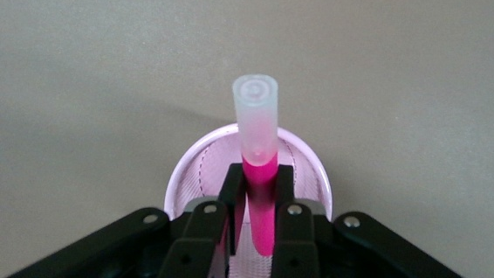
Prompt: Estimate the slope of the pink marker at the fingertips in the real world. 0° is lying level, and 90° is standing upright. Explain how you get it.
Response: Ends: lower (263, 256); upper (258, 74)
Axis, upper to lower (right, down, forward): [0.05, 0.67, 0.74]
Up: [0.01, 0.08, -1.00]
Result: 43°.

